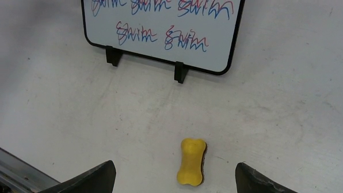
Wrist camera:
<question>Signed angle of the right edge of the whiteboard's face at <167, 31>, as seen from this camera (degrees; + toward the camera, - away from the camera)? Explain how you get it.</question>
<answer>Normal (right, down, forward): (-0.49, 0.26, -0.83)
Result: 30</answer>
